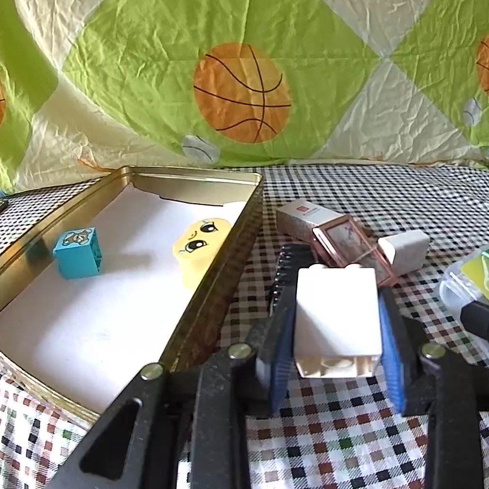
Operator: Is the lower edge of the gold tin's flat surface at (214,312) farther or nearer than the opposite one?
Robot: Farther
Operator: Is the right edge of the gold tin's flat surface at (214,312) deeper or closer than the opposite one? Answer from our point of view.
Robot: Deeper
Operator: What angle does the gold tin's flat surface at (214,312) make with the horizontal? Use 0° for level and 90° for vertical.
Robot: 87 deg
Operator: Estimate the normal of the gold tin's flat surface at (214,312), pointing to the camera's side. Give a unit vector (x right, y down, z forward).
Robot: (0.97, 0.09, -0.25)
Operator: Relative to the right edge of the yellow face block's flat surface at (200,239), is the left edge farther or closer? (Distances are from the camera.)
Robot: Farther
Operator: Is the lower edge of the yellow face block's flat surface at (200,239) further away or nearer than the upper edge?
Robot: Nearer
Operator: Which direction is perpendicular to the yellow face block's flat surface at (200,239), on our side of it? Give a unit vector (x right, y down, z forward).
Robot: (-0.11, -0.82, -0.56)
